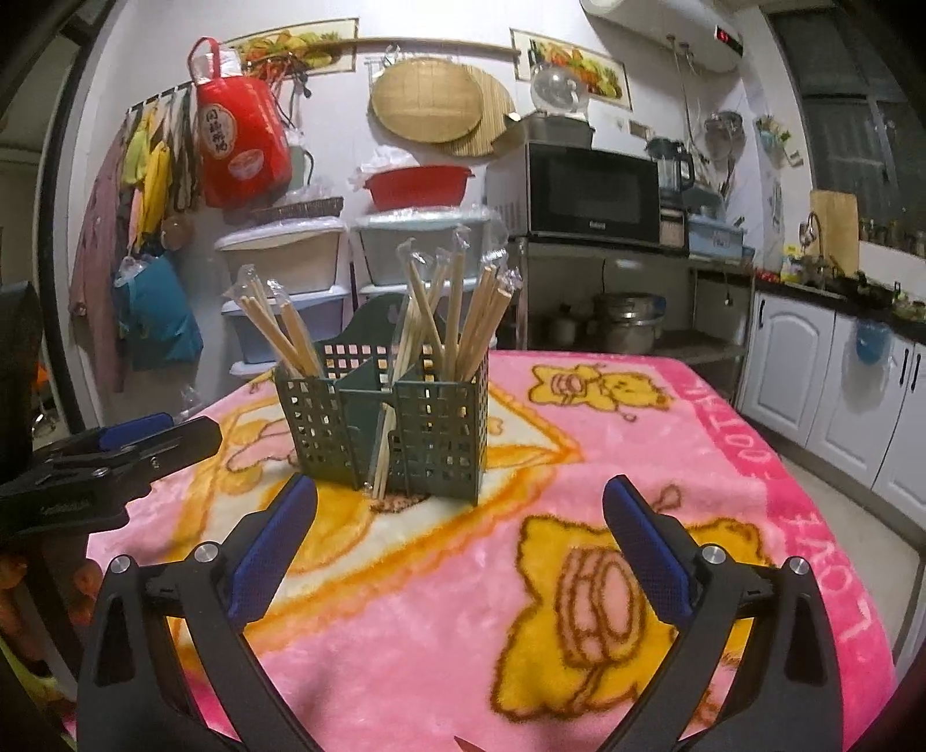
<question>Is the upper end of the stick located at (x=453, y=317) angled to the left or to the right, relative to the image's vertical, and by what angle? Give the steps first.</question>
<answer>Ends: upper (x=459, y=252); lower (x=448, y=381)
Result: Right by 5 degrees.</answer>
